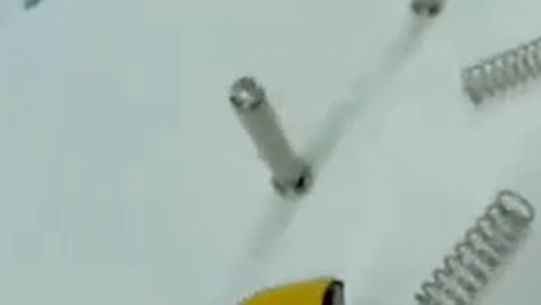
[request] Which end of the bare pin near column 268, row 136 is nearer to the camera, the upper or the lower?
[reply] upper
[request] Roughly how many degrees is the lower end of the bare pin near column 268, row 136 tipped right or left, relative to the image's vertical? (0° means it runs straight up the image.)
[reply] 29° right
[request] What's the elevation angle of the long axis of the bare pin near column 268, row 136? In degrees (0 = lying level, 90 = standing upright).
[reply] 90°
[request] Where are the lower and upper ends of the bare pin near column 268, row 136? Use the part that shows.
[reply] column 300, row 192 and column 238, row 79
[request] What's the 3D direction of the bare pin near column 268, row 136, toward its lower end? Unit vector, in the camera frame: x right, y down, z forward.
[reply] [0.31, 0.52, 0.80]
